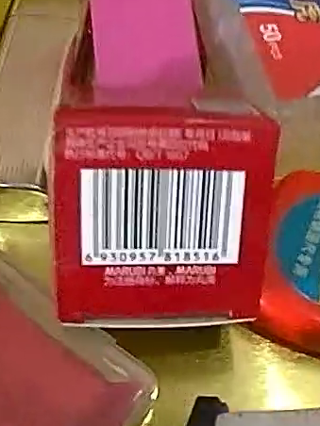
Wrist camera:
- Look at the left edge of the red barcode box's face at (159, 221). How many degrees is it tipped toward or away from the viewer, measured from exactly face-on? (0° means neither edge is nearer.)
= 5 degrees toward the viewer.
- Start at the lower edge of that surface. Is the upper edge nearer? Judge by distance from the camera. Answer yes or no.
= Yes.
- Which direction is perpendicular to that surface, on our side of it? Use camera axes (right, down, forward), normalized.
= [0.09, 0.28, -0.96]
